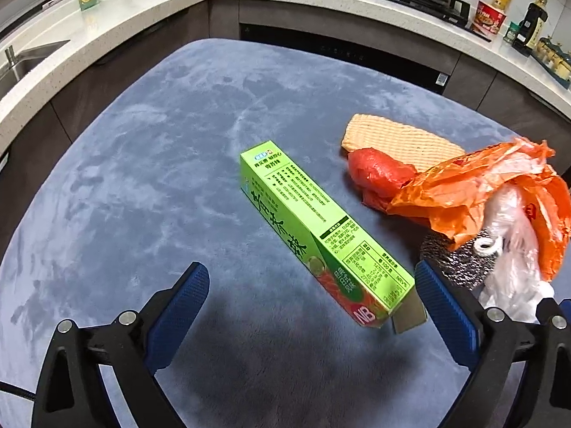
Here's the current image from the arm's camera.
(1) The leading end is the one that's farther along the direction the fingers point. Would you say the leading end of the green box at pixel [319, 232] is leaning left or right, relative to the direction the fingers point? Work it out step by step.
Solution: Ends: upper [247, 148]; lower [393, 314]
Axis, lower to upper (right, down, forward): (-0.60, -0.73, 0.33)
Fingers: (0.08, -0.36, 0.93)
Result: Left
